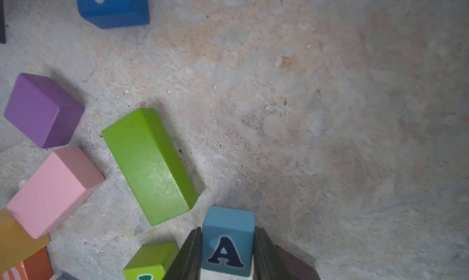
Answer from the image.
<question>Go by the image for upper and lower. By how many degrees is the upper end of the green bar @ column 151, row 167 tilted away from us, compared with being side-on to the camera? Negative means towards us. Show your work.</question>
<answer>Ends: upper column 125, row 113; lower column 176, row 219
Axis, lower to upper (right, down, forward): (-0.41, -0.91, -0.12)
Result: -3</answer>
